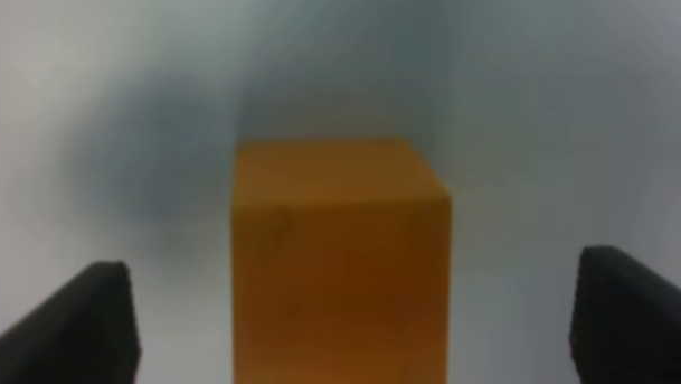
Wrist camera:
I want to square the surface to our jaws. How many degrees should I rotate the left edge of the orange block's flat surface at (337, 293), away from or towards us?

Turn it 5 deg away from us

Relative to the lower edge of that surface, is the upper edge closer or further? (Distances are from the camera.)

Closer

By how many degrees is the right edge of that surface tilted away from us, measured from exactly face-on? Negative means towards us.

7

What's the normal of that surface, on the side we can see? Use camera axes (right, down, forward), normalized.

x=0.12, y=0.26, z=-0.96

